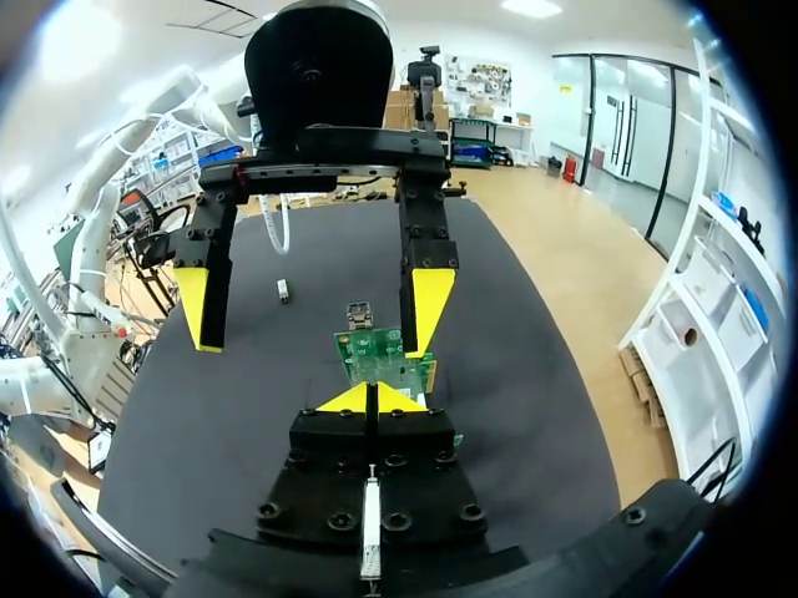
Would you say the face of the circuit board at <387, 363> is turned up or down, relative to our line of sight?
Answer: Down.
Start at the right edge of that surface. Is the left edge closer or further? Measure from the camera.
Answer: Closer.
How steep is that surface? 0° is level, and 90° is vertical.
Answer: 84 deg.
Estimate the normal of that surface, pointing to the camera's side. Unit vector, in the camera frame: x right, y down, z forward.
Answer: (0.20, 0.59, -0.78)
